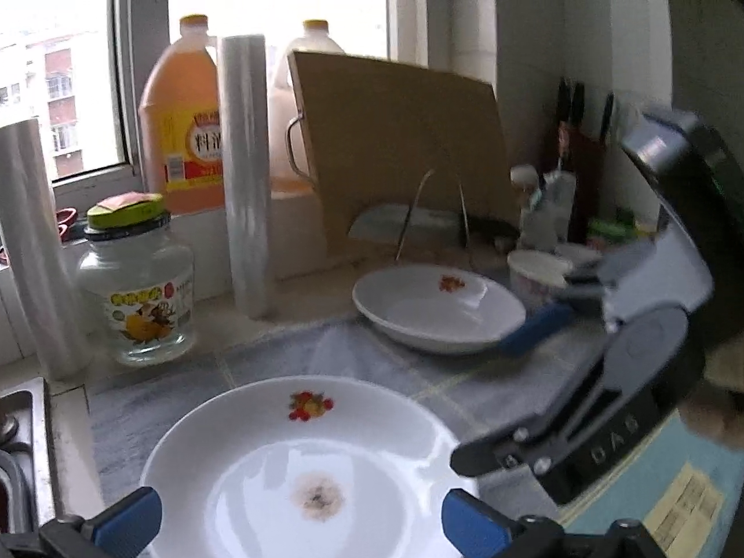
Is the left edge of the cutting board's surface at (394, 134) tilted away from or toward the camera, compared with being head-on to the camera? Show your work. Normal (right, down, forward): x=0.59, y=0.02, z=-0.81
Result: toward the camera
